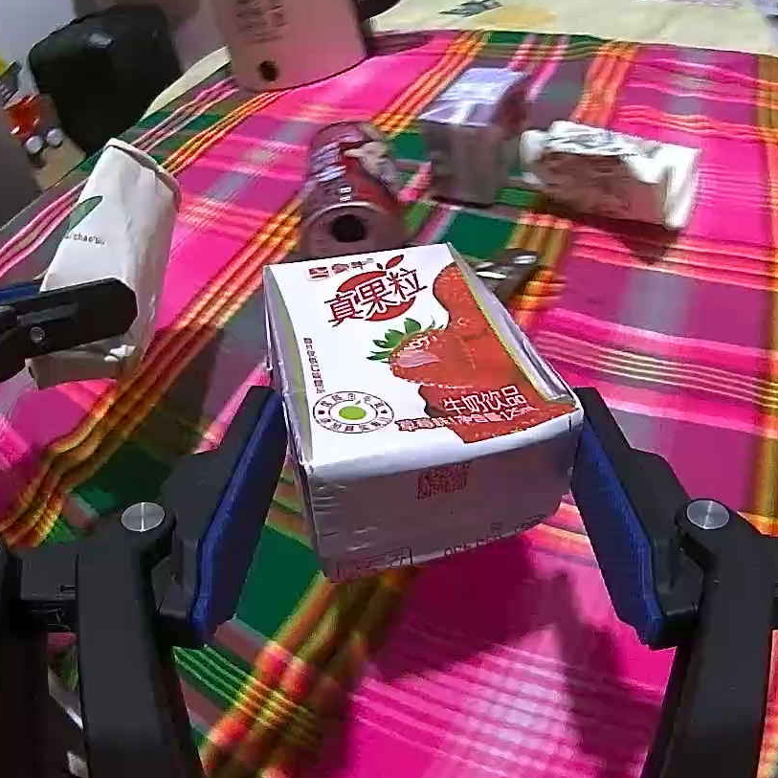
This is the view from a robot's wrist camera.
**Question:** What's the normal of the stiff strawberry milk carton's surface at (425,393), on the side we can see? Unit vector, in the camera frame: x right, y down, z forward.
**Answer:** [0.00, -0.75, -0.66]

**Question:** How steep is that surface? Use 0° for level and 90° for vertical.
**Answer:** 14 degrees

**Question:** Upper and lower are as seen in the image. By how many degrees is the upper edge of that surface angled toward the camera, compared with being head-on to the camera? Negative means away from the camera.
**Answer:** -48

